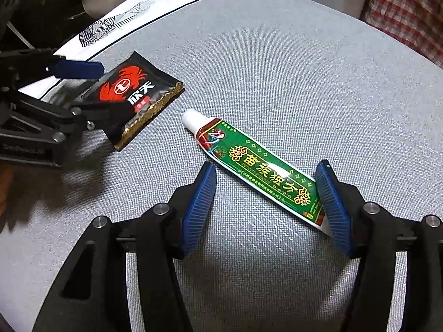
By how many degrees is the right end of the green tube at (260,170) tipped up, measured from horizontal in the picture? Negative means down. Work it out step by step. Ends: right (337,224); left (186,110)
Result: -37
